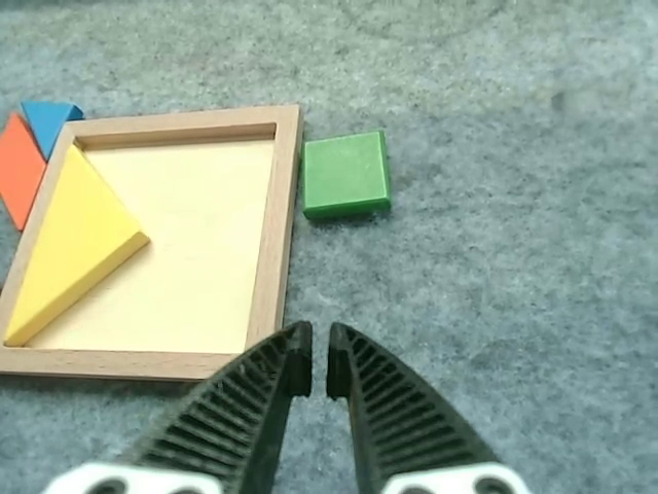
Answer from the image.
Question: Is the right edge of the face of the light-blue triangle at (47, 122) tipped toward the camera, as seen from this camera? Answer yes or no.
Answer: Yes

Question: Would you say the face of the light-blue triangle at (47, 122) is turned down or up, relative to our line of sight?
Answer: Up

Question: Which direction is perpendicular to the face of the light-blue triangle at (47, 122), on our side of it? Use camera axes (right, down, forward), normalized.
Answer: (-0.19, -0.39, -0.90)

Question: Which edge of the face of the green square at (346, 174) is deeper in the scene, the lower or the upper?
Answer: Upper

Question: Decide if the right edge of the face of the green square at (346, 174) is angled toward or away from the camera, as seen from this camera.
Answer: Toward

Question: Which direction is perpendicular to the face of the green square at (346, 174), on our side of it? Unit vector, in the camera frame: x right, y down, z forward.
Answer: (-0.21, -0.41, -0.89)

